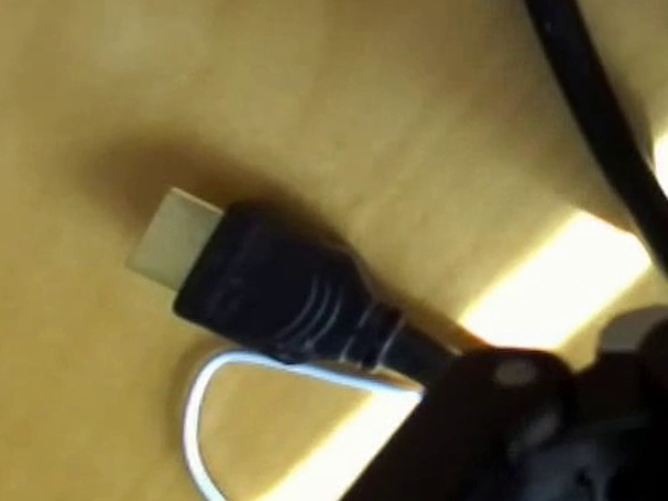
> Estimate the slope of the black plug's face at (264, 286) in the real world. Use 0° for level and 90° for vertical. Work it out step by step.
Normal (right, down, forward): x=-0.25, y=-0.05, z=-0.97
Up: x=-0.32, y=0.30, z=-0.90
Result: 21°
